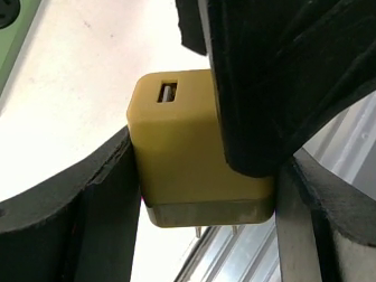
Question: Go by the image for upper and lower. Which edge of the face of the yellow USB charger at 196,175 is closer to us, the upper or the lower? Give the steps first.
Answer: Normal (right, down, forward): x=-0.15, y=0.53, z=-0.83
Result: The upper edge.

